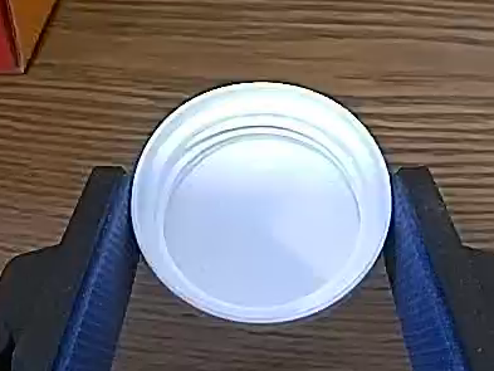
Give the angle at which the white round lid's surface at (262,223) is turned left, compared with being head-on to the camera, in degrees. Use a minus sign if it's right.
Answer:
2
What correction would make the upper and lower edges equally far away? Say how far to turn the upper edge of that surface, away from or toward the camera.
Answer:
Turn it toward the camera by 23 degrees
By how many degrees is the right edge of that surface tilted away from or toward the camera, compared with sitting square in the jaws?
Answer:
Toward the camera by 2 degrees
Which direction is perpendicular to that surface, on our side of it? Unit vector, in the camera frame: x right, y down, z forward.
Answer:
x=-0.05, y=-0.44, z=-0.90
